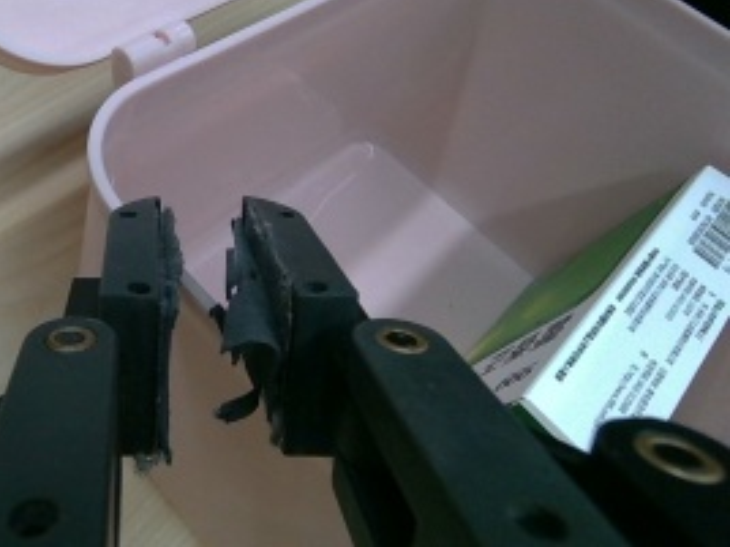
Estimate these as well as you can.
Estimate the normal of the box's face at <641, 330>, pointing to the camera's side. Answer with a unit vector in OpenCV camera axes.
(0.43, -0.47, -0.77)
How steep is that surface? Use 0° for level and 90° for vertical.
1°
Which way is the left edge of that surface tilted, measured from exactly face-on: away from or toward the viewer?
Toward
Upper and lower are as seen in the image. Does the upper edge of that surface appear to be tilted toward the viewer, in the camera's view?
No
